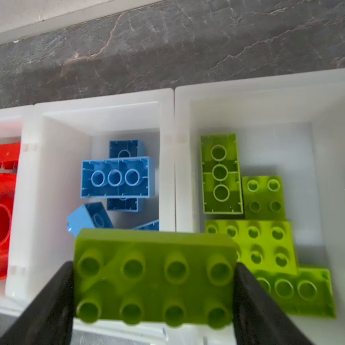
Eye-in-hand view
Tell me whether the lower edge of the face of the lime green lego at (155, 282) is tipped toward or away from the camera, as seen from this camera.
away
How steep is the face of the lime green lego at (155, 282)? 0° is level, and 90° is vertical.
20°
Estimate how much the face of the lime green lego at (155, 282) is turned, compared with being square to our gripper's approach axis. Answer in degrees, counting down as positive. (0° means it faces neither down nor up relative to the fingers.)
-27
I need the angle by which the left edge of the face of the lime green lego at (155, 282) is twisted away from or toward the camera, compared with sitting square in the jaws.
0°
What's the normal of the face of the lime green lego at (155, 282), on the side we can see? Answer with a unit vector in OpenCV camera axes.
x=0.09, y=0.11, z=-0.99
